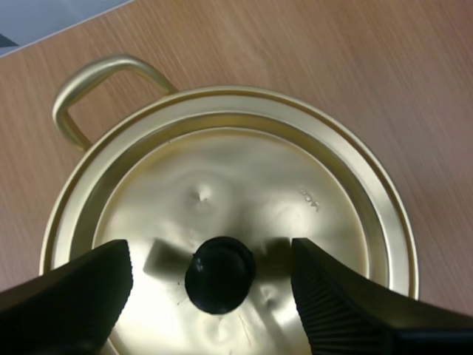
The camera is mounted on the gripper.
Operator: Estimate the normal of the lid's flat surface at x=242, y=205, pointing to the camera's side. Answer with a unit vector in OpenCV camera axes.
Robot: (-0.03, -0.08, -1.00)
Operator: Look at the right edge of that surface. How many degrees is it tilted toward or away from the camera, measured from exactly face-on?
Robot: Toward by 1 deg
